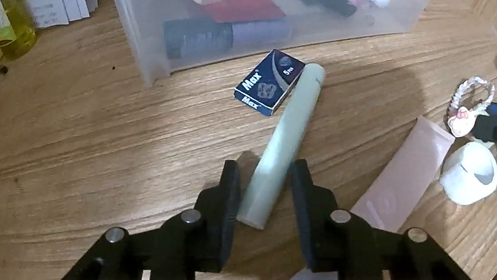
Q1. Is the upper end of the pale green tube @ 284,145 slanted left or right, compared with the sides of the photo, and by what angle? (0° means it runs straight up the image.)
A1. 24 degrees right.

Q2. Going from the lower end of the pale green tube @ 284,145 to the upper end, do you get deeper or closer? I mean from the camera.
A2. Deeper.

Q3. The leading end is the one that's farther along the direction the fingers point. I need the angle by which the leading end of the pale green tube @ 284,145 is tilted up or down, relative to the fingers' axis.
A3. 38 degrees up.

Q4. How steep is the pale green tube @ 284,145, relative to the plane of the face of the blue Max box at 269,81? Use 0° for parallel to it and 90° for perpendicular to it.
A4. 1 degree.

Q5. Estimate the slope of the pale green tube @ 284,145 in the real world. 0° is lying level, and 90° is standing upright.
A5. 1 degree.

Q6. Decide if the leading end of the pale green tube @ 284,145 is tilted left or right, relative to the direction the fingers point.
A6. Right.

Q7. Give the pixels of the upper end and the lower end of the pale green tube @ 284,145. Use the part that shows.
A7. 318,64 and 247,224

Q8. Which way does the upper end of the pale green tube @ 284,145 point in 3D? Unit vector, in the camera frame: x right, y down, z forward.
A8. x=0.43, y=-0.80, z=0.42

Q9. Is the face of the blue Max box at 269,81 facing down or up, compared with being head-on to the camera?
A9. Up.

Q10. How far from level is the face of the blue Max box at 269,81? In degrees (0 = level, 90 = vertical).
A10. 2 degrees.

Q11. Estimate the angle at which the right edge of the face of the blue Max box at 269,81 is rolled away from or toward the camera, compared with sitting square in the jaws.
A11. 5 degrees away from the camera.

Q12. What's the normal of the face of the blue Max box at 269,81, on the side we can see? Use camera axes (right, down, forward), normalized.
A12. x=0.04, y=-0.43, z=-0.90

